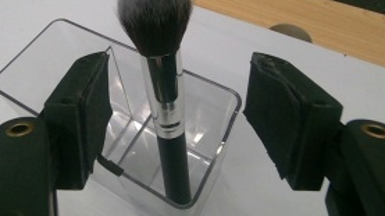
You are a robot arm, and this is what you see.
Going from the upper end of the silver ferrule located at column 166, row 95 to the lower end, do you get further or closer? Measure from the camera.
further

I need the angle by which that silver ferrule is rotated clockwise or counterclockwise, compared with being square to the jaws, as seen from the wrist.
8° counterclockwise

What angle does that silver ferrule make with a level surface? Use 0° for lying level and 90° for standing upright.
63°

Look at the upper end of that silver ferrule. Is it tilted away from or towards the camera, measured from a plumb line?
away

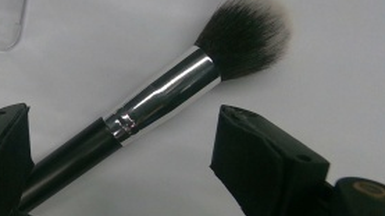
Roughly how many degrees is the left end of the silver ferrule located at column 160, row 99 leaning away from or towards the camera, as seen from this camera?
6° towards

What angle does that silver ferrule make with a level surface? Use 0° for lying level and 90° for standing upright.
1°

